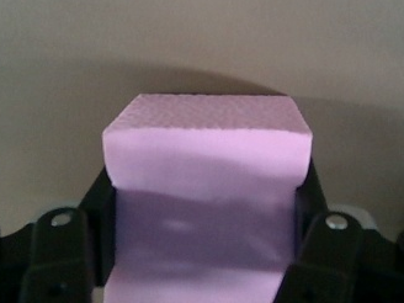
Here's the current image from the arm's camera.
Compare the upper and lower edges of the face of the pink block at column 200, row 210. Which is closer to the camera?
the upper edge
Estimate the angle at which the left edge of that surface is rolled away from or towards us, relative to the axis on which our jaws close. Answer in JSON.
{"direction": "towards", "degrees": 3}
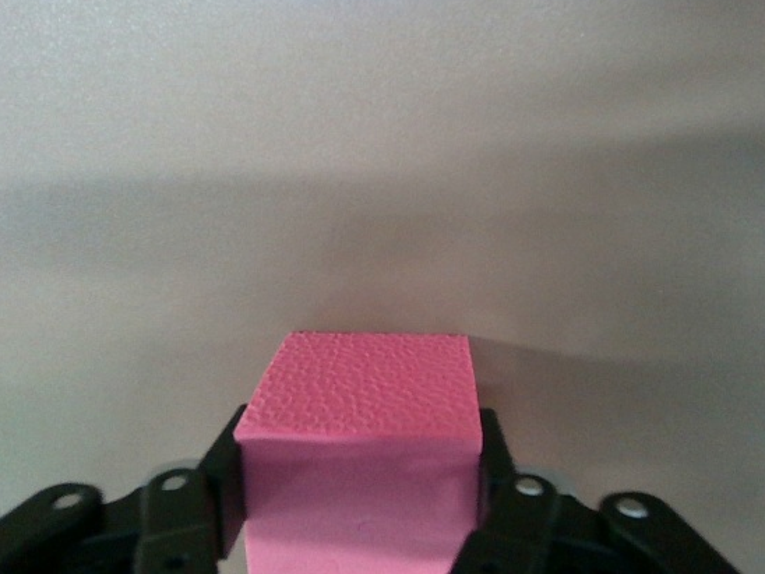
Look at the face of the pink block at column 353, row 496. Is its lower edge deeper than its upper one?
yes
